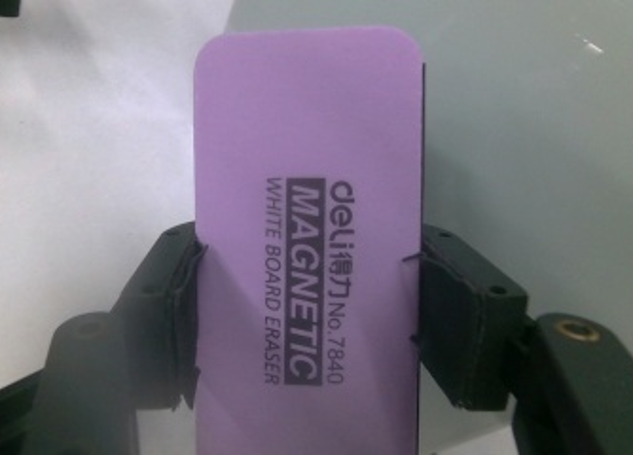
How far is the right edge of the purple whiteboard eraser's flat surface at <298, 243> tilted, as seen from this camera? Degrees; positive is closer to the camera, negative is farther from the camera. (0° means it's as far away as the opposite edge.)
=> 3
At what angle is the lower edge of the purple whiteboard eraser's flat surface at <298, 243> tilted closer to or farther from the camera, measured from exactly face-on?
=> Farther by 3 degrees.
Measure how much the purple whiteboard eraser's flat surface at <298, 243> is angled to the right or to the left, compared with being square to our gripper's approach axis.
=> Left by 8 degrees.
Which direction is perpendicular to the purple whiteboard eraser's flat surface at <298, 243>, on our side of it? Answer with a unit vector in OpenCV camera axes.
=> x=-0.01, y=0.02, z=-1.00
